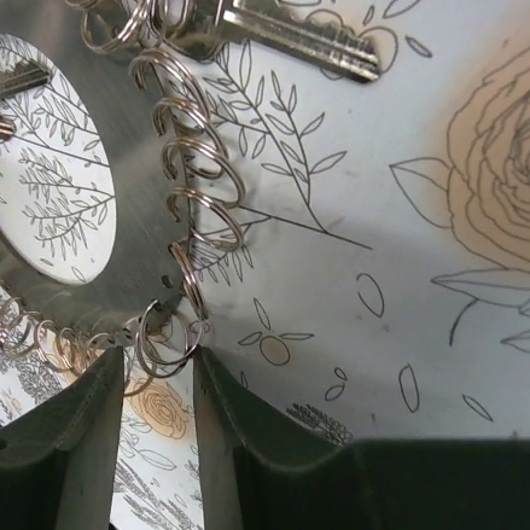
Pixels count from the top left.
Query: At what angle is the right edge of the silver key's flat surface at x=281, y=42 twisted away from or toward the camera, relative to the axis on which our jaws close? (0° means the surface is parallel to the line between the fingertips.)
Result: toward by 37°
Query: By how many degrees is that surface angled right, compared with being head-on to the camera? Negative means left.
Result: -25
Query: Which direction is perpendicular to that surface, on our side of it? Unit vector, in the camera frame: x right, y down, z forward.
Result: (-0.44, 0.38, -0.81)
